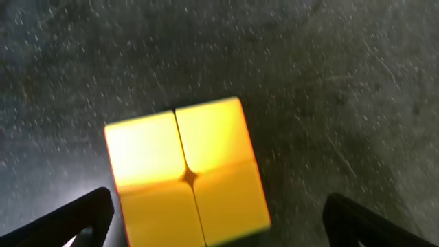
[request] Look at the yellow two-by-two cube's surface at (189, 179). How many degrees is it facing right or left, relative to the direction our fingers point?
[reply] Right by 10°
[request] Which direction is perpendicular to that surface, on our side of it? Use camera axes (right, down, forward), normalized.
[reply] [0.14, -0.13, -0.98]
